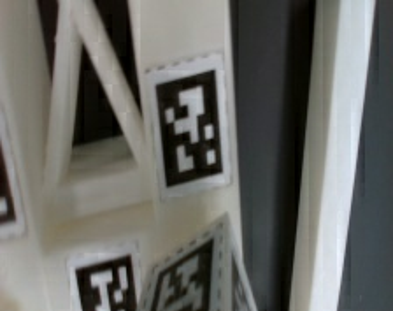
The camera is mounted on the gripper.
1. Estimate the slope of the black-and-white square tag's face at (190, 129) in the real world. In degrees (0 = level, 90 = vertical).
2 degrees
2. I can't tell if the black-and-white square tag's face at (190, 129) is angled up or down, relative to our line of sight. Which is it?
Down
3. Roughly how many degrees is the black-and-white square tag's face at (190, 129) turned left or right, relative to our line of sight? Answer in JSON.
{"direction": "right", "degrees": 2}
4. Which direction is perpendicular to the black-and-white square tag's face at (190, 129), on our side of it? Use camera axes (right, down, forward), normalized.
(0.05, 0.25, -0.97)
